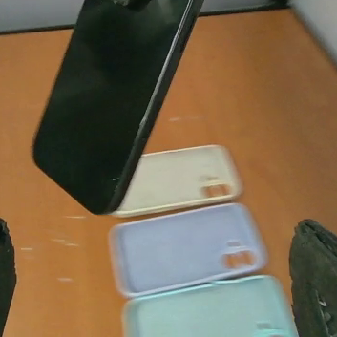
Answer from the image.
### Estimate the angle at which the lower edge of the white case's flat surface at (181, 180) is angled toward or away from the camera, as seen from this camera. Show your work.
Normal (right, down, forward): [0.10, -0.53, -0.84]
Result: 30 degrees toward the camera

